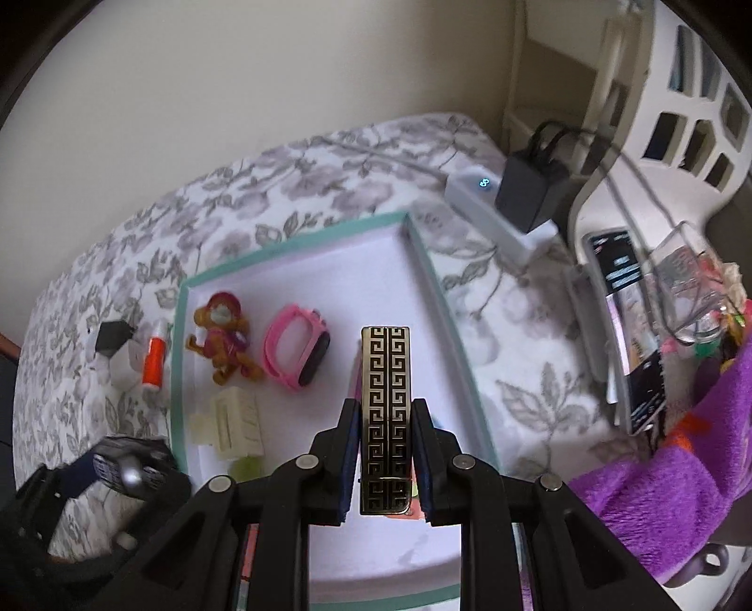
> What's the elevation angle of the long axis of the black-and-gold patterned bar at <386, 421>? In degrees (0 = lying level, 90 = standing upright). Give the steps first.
Ends: upper <384, 325>; lower <388, 516>
Axis, lower to upper (right, down, forward): x=-0.01, y=-0.92, z=0.39
Up: x=-0.11, y=-0.47, z=-0.87
Result: 5 degrees
